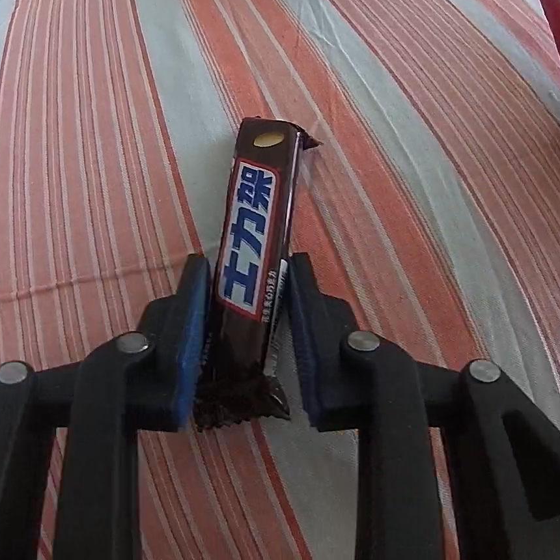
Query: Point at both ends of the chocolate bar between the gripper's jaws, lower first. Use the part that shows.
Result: [230, 433] and [267, 119]
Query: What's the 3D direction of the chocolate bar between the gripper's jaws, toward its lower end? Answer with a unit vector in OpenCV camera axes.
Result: (-0.09, 0.97, -0.21)
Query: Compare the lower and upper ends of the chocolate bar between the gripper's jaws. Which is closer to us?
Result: Lower.
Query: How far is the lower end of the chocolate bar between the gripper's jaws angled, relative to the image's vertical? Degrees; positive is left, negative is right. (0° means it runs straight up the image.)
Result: 7
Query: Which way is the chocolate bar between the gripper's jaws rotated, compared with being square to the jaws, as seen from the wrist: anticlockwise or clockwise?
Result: Clockwise.
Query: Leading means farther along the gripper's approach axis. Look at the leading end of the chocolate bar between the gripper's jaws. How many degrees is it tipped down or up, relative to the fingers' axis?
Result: 46° up.
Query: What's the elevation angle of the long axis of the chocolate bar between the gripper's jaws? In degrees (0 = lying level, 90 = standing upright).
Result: 5°.
